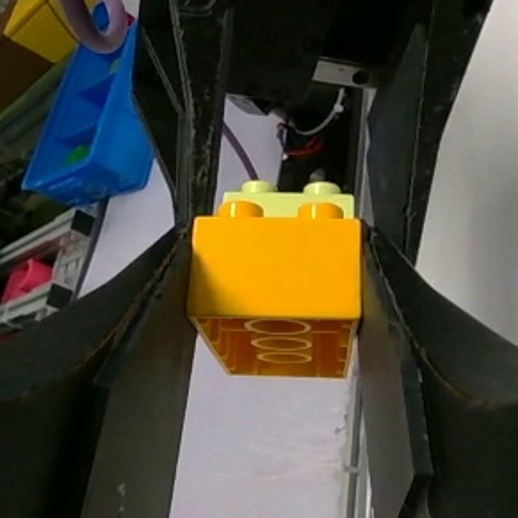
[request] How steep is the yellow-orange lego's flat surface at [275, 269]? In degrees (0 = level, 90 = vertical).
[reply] 45 degrees
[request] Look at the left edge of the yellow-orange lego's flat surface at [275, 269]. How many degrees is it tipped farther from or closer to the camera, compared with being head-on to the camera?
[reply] 5 degrees farther
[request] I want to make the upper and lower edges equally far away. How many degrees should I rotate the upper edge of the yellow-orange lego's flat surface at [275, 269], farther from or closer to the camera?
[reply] turn it 10 degrees closer to the camera
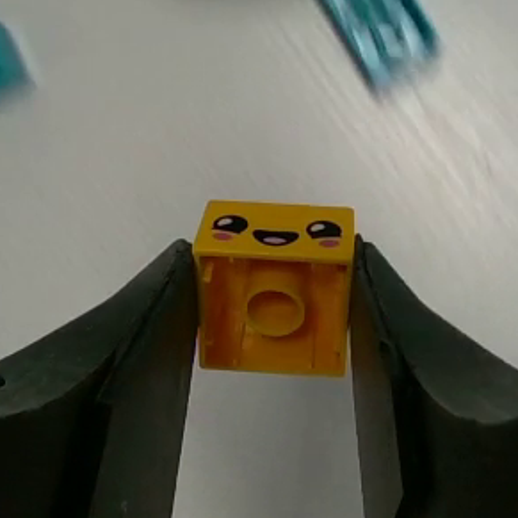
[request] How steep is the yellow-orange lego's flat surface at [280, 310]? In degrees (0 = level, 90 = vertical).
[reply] 17 degrees
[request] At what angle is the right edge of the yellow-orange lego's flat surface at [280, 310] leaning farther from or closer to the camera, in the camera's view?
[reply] 7 degrees closer
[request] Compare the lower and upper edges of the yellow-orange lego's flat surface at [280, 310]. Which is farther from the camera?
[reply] lower
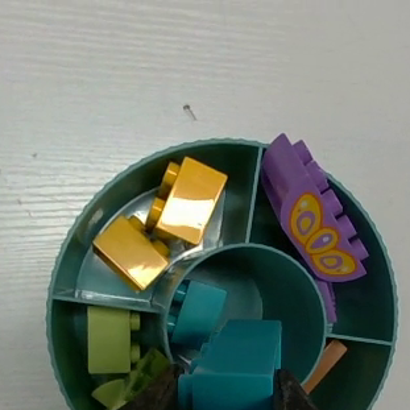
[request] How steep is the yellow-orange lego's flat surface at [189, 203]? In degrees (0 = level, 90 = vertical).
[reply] 7 degrees
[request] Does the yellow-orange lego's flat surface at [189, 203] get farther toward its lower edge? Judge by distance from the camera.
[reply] no
